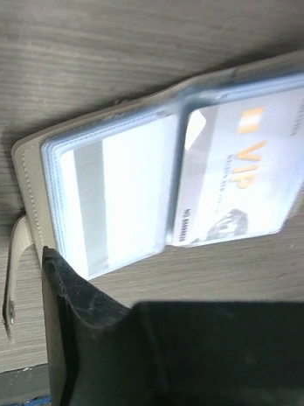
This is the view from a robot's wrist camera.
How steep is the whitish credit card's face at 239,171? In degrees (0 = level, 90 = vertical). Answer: 13 deg
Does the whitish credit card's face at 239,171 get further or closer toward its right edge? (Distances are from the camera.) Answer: further
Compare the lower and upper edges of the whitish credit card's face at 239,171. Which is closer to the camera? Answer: upper
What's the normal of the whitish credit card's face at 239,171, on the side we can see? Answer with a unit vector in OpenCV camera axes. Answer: [0.34, 0.64, -0.68]
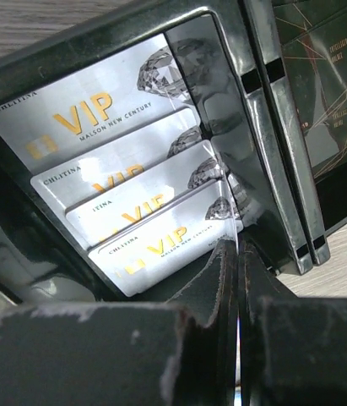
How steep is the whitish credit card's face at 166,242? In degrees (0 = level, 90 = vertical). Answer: 5 deg
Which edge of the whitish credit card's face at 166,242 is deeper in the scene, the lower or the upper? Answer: lower
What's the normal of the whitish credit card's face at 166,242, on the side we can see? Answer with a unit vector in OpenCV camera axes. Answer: [0.32, 0.50, -0.80]
